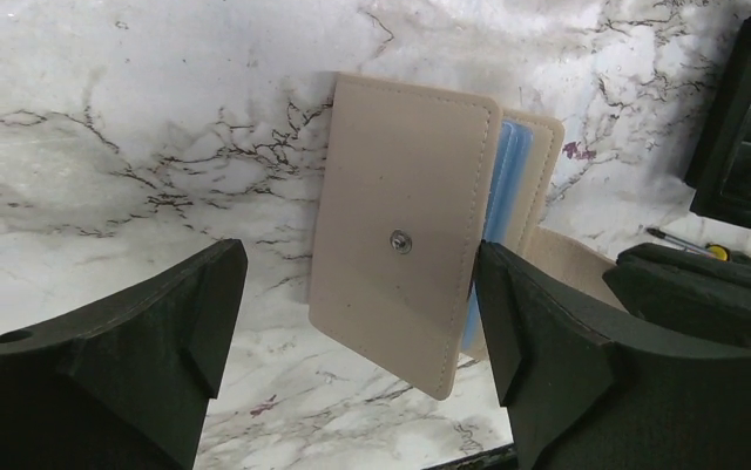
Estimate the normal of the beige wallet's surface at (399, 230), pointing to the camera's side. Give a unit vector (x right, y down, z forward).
[-0.62, 0.20, -0.76]

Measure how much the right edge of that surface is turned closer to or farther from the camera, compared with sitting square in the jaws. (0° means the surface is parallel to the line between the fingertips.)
Closer by 38°

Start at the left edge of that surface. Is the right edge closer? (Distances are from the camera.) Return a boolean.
True

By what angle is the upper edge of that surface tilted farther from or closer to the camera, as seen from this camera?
Closer by 14°

